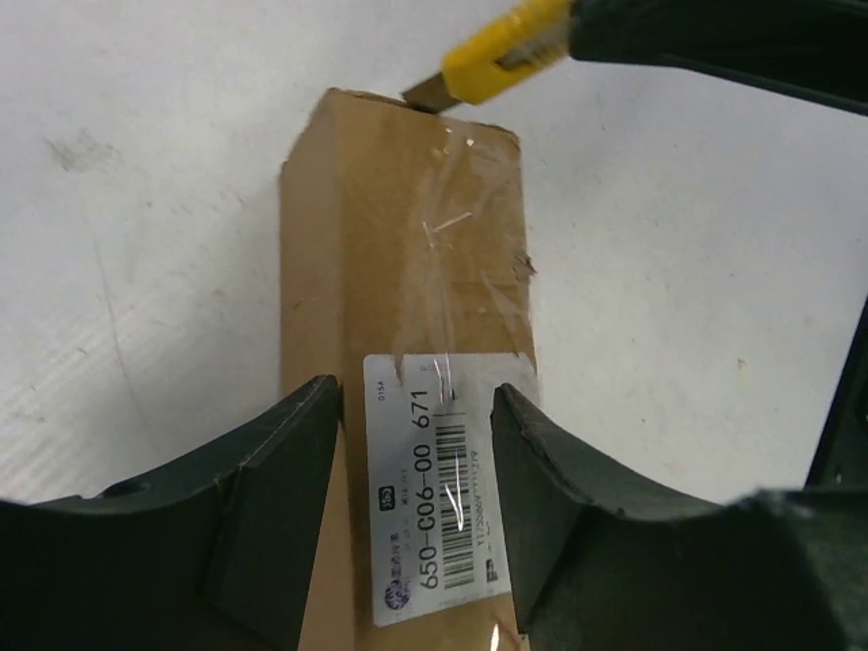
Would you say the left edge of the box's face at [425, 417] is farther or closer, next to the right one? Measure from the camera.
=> closer
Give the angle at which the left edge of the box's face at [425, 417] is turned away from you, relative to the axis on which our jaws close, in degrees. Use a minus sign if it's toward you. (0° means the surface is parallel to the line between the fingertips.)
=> -31
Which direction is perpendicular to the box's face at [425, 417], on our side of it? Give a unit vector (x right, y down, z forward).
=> x=0.50, y=-0.15, z=-0.85
